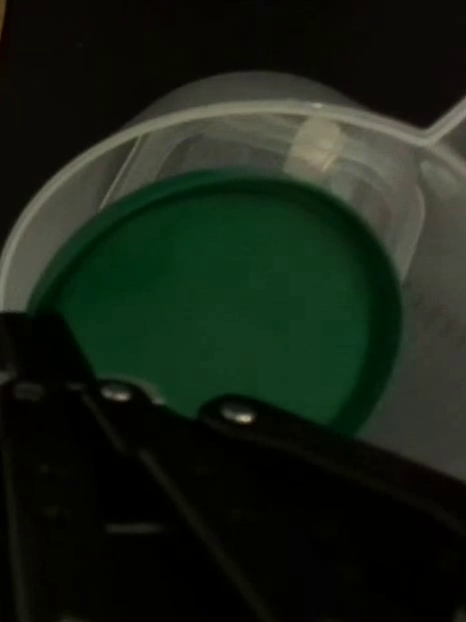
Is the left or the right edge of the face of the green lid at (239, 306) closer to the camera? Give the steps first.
Normal (right, down, forward): x=0.26, y=0.39, z=-0.88
Result: left
